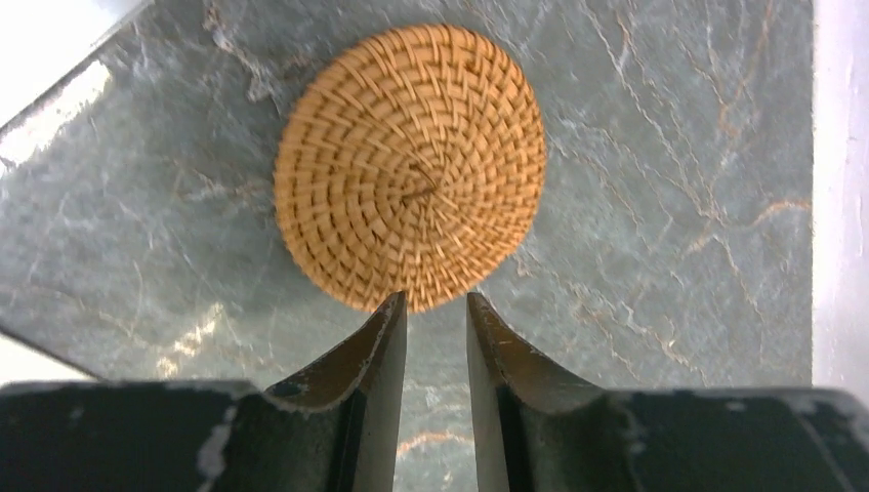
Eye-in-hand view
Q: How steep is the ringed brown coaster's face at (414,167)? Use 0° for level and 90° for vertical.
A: 3°
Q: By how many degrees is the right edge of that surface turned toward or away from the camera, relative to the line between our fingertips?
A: away from the camera by 27°
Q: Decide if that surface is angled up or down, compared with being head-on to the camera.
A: down
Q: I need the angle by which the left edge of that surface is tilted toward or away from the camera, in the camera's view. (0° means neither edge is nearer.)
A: toward the camera by 25°
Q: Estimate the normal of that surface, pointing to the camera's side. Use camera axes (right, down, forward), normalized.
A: (0.45, 0.36, -0.82)
